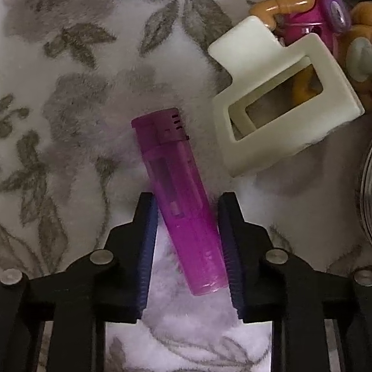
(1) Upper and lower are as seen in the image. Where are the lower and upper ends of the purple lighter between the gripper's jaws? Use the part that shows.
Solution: (212, 291) and (154, 112)
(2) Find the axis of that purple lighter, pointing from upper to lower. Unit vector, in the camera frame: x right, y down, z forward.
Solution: [0.30, 0.95, 0.08]
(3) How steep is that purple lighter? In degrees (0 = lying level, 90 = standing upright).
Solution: 1 degree
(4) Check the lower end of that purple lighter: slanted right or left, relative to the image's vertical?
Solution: Right
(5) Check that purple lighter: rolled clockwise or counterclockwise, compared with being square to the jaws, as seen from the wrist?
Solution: Counterclockwise
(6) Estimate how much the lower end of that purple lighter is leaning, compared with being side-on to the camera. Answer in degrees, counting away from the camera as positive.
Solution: 8
